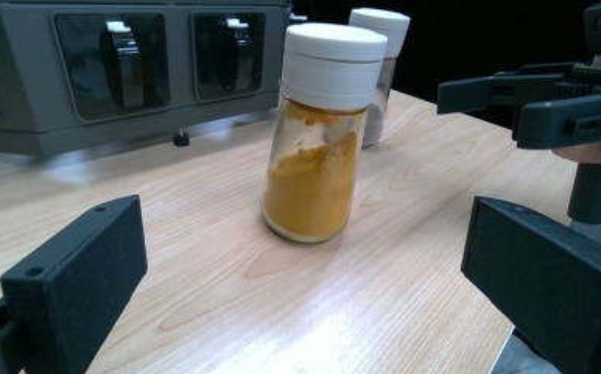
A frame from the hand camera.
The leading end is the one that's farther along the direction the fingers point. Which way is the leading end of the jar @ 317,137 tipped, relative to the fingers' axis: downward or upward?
Down.

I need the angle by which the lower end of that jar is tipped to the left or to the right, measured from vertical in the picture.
Left by 10°.

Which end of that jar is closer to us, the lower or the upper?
Upper.

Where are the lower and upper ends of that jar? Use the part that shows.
299,240 and 337,24

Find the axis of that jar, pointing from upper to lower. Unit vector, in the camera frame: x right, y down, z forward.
x=-0.13, y=0.84, z=0.52

